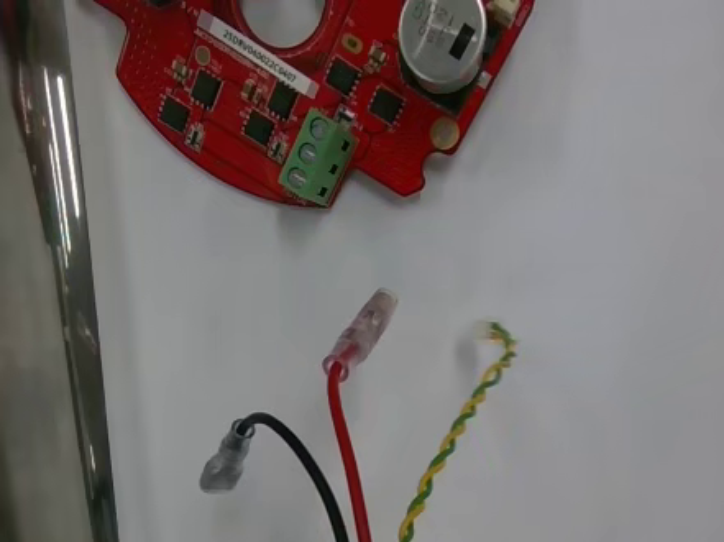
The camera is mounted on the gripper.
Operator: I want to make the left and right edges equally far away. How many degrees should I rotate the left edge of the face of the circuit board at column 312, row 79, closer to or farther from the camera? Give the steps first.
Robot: Normal (right, down, forward): [-0.16, 0.07, -0.98]
Result: Turn it 13° closer to the camera.
